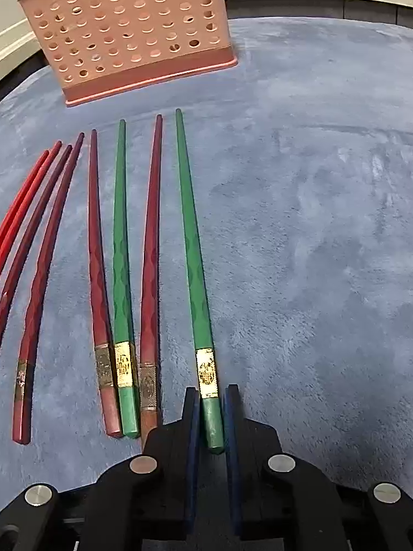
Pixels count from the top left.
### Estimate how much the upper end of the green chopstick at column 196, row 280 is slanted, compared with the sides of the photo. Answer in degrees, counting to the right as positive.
-6

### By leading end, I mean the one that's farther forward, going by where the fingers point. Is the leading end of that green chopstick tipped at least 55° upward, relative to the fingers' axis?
No

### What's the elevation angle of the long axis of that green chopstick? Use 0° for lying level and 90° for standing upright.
0°

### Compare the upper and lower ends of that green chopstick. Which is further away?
Upper

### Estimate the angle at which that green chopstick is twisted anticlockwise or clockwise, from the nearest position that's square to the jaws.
10° anticlockwise

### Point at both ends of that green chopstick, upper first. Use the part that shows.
column 178, row 109 and column 217, row 453

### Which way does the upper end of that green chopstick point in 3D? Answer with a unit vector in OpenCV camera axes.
x=-0.11, y=-0.80, z=0.59

